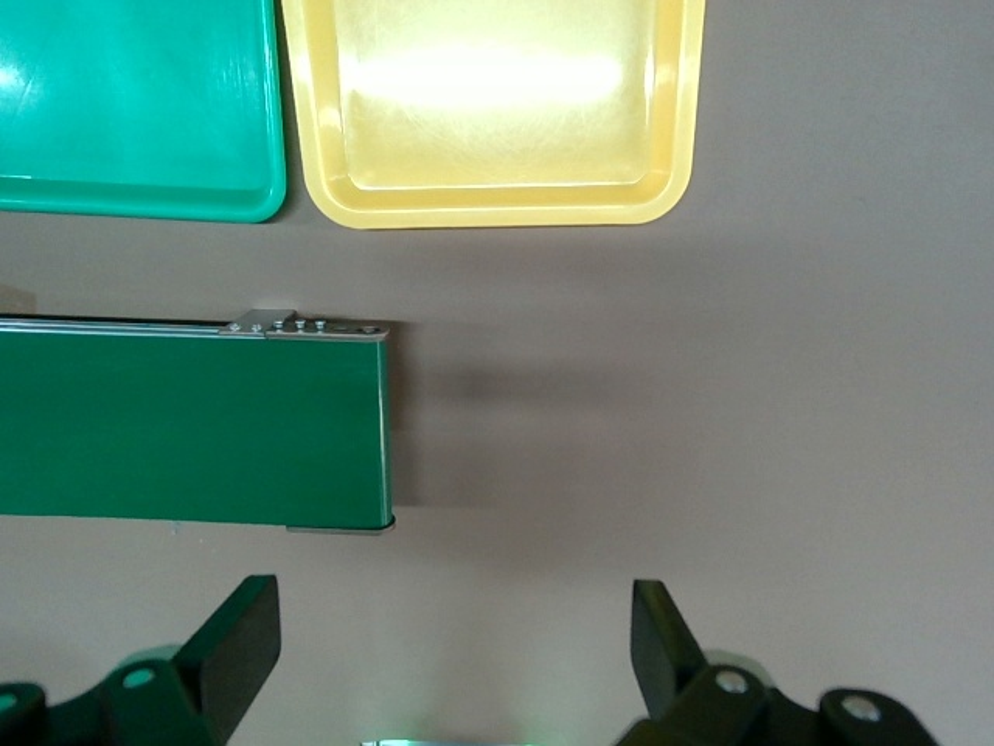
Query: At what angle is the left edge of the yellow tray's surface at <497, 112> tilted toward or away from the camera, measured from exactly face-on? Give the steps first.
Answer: Normal (right, down, forward): x=-0.02, y=0.35, z=-0.94
Result: 1 degree away.
